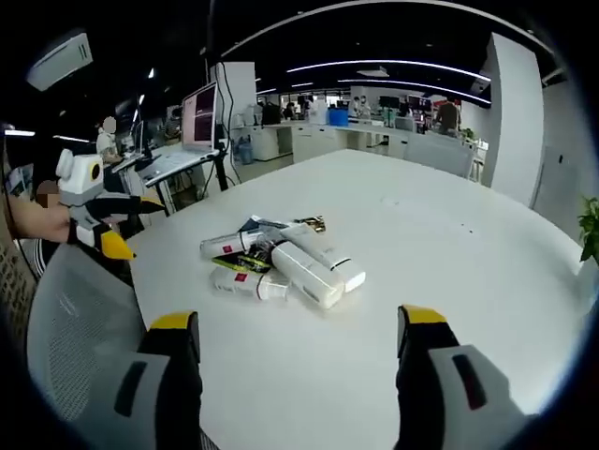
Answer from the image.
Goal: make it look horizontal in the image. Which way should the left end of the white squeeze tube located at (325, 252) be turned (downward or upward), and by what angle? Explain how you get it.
Ends: left (286, 223); right (363, 282)
Result: turn it 37° down
